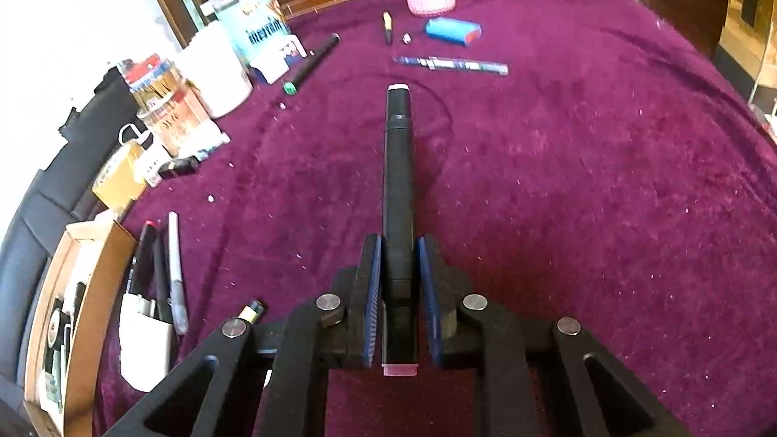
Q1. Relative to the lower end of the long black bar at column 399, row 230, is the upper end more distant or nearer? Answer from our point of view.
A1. More distant.

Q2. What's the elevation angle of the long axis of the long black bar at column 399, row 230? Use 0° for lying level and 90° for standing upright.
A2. 9°.

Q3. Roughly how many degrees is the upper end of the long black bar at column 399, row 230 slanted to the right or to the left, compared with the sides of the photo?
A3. 0°.

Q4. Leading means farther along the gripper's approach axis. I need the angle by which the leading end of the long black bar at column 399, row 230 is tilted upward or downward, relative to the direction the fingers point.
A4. Upward by 40°.

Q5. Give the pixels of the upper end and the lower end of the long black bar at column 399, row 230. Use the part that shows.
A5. column 398, row 84 and column 400, row 374

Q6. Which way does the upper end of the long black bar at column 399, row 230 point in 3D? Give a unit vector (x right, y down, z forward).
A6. [0.01, -0.91, 0.42]

